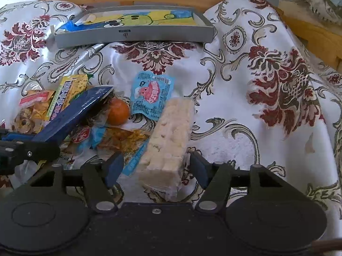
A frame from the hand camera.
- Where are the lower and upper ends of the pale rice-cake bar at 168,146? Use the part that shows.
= 150,195 and 184,96
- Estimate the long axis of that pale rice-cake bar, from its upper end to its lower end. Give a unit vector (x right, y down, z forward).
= x=-0.22, y=0.65, z=-0.73
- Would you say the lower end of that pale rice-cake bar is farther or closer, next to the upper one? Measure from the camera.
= Closer
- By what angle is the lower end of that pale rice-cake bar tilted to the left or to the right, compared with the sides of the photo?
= To the left by 19 deg
